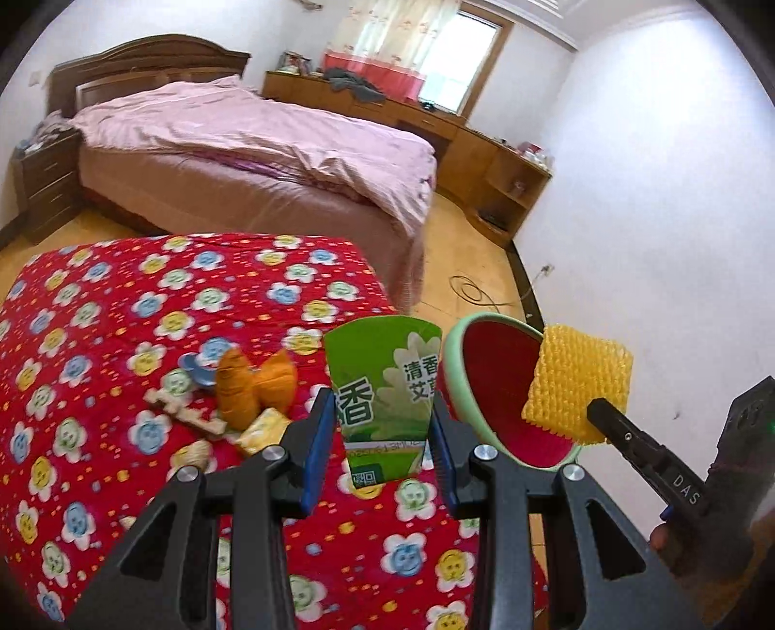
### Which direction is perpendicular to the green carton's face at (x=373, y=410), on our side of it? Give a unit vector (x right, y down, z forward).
x=-0.19, y=-0.20, z=-0.96

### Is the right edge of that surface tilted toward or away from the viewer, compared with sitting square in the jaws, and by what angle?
13° toward

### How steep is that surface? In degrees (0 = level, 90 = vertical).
48°

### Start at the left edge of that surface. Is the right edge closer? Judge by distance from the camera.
yes

